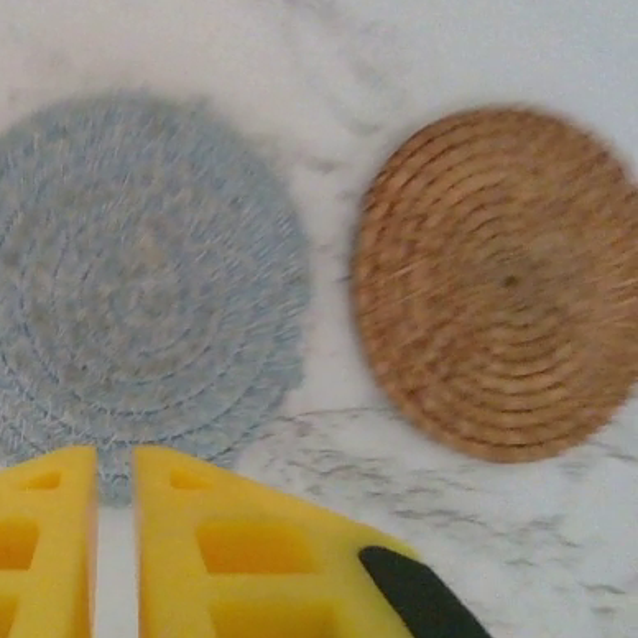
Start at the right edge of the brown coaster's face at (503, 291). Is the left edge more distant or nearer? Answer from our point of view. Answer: nearer
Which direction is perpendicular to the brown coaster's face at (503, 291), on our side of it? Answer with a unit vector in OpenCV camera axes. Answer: [0.48, 0.03, -0.88]
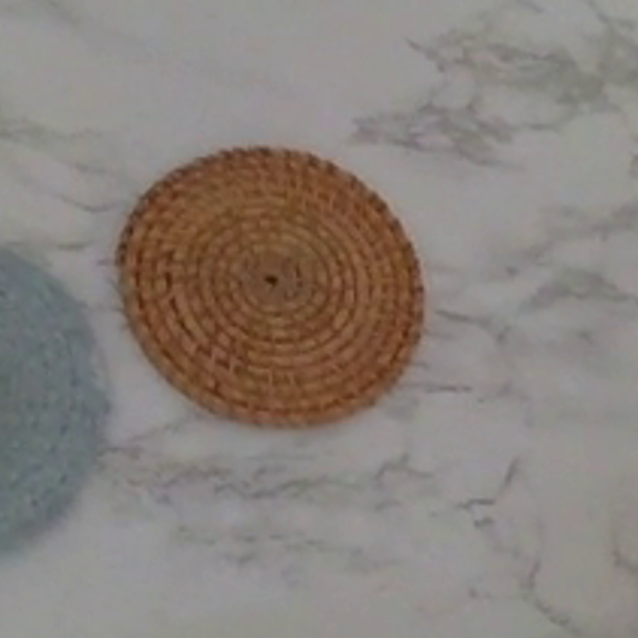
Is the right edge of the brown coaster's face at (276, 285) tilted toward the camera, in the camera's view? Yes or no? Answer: no
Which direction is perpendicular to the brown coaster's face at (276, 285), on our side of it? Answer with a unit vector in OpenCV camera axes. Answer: [0.25, -0.42, -0.87]
